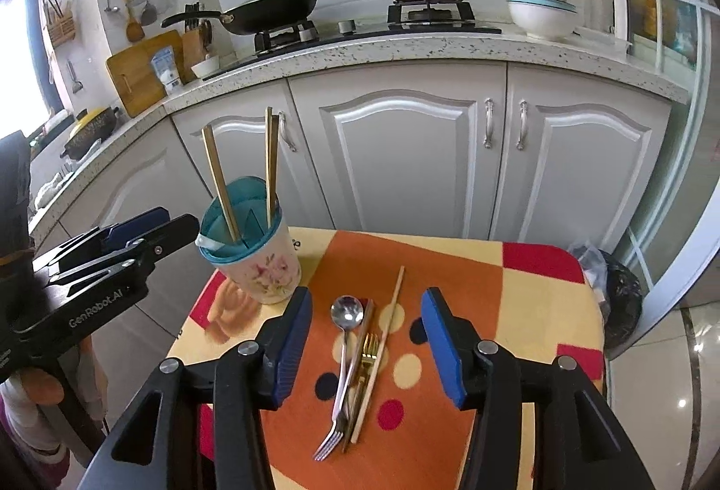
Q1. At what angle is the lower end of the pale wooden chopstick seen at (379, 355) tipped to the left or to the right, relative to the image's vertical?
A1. left by 16 deg

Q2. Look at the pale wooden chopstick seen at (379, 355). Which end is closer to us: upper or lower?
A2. lower

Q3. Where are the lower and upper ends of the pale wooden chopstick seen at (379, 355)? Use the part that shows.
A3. (352, 443) and (402, 266)

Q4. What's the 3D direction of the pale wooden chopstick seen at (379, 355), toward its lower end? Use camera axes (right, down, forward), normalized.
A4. x=-0.28, y=0.74, z=-0.61

